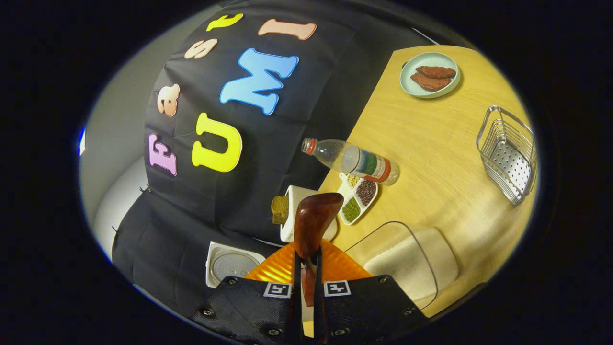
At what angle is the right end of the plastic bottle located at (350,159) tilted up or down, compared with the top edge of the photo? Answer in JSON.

{"direction": "down", "degrees": 19}

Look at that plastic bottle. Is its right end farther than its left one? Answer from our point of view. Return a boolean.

True

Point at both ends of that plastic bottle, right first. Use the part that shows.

(398,177) and (301,143)

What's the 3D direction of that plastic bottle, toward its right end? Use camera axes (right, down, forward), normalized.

[0.94, 0.31, 0.13]

